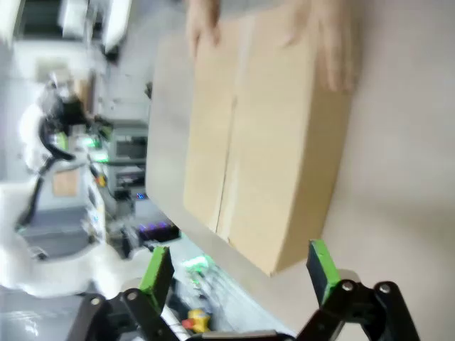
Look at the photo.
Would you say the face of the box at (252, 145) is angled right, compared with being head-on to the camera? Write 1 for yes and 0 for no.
0
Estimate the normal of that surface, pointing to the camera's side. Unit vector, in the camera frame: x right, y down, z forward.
[-0.79, 0.07, -0.61]
